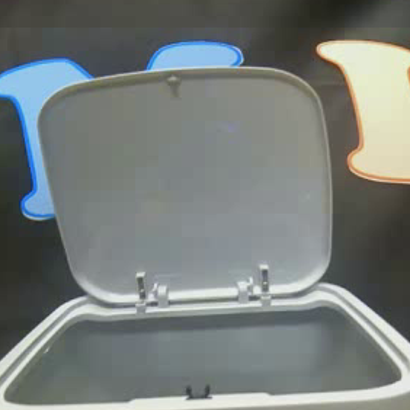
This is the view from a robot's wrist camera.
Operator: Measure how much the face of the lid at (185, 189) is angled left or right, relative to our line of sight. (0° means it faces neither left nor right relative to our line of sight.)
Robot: Right by 1°.
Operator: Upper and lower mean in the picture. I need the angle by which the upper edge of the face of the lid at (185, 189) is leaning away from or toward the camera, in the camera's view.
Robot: Toward the camera by 3°.
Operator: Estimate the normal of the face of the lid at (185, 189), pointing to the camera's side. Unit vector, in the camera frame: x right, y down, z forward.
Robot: [0.06, 0.09, -0.99]
